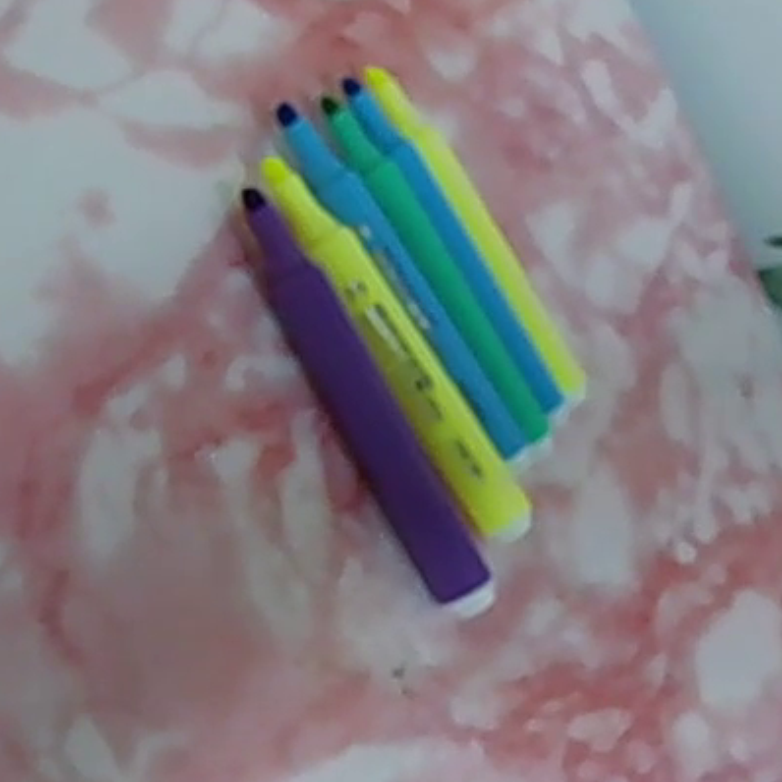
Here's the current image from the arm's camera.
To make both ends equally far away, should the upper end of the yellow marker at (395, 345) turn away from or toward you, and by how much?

Turn it away from me by 9°

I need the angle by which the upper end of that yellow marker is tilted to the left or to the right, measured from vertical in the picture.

To the left by 33°

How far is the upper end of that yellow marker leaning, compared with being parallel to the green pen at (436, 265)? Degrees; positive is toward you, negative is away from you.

3

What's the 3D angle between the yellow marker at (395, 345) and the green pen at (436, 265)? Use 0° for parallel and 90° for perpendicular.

3°

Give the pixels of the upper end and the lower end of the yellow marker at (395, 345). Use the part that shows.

(273, 155) and (518, 537)

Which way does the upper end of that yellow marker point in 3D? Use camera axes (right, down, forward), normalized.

[-0.54, -0.82, -0.19]

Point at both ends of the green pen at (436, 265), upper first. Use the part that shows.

(327, 95) and (546, 438)

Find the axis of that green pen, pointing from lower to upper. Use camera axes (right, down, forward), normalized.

[-0.55, -0.83, -0.13]

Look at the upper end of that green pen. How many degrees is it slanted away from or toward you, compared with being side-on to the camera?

Toward me by 4°

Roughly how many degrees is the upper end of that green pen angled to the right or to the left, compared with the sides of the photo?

To the left by 33°

